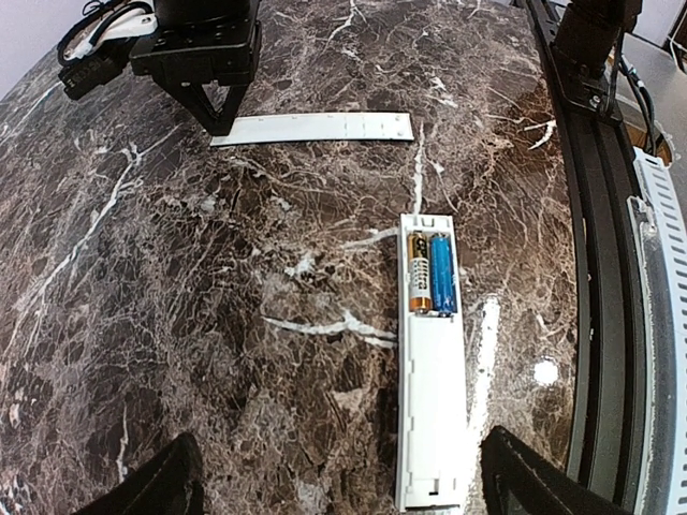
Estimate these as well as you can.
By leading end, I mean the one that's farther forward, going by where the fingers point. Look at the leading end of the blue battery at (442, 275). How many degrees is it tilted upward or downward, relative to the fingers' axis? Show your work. Ends: upper (439, 235); lower (445, 315)
Axis, lower to upper (right, down, forward): [0.05, -0.88, 0.47]
Fingers: [-0.02, -0.40, 0.92]
Result: 39 degrees up.
